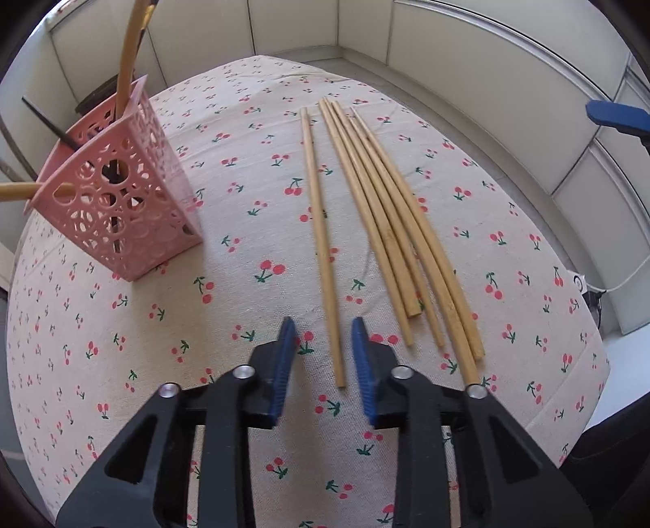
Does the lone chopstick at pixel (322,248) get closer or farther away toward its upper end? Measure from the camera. farther away
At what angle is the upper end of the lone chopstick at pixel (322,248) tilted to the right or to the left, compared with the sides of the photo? to the left by 8°
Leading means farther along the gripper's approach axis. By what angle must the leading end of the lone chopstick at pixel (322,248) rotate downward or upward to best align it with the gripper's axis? turn it downward by 49°
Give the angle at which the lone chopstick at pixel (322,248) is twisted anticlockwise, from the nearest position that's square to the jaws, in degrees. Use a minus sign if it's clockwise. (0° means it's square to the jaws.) 10
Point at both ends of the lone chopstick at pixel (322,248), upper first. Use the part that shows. (303,108) and (342,389)
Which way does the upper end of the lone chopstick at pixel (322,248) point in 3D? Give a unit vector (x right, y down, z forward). (-0.12, -0.89, 0.44)
